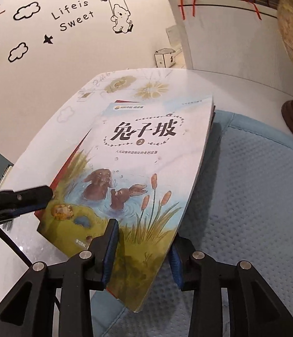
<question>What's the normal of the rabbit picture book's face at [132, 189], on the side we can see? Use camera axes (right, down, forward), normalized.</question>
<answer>x=-0.33, y=-0.59, z=-0.74</answer>
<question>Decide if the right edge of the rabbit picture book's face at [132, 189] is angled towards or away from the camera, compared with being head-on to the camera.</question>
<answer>Towards</answer>
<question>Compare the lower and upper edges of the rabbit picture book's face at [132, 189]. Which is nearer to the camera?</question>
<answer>The lower edge</answer>
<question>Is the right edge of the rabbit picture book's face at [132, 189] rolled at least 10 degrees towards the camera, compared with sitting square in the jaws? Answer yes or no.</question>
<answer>Yes</answer>
